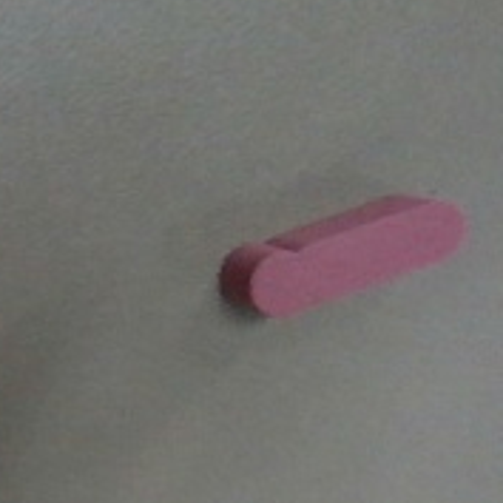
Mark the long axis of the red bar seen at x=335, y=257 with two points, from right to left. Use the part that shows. x=463, y=215 and x=221, y=296
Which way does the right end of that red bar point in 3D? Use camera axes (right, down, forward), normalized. x=0.86, y=-0.33, z=0.39
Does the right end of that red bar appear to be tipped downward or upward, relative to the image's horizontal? up
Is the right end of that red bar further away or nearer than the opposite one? further away
